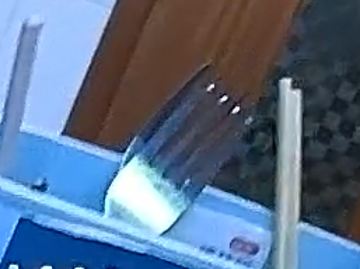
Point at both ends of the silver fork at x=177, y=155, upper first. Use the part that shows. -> x=233, y=85 and x=121, y=224
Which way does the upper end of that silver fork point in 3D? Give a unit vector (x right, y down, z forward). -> x=0.62, y=-0.78, z=-0.07
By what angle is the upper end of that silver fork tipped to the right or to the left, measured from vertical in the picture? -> 39 deg right.
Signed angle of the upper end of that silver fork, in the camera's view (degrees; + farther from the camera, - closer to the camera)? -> -5
